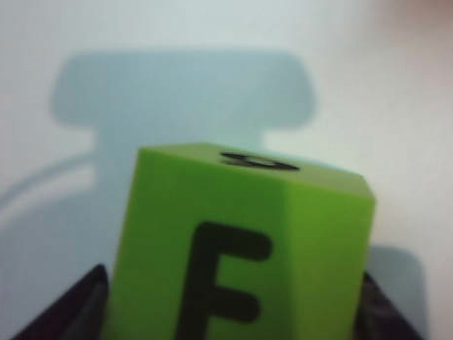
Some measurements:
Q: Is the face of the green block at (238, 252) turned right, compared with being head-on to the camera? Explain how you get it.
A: Normal (right, down, forward): [-0.20, 0.07, -0.98]
Result: no
